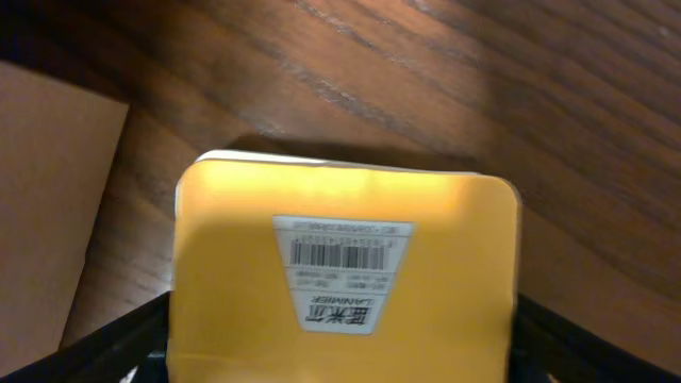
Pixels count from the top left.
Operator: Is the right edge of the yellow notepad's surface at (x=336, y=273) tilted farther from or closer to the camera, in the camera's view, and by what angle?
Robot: 1° farther from the camera
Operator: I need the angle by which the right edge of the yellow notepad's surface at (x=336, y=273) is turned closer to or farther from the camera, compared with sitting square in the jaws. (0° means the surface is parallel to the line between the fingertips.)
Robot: 1° farther from the camera
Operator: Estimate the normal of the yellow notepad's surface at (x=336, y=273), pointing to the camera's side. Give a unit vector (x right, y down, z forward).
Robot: x=0.03, y=0.03, z=-1.00
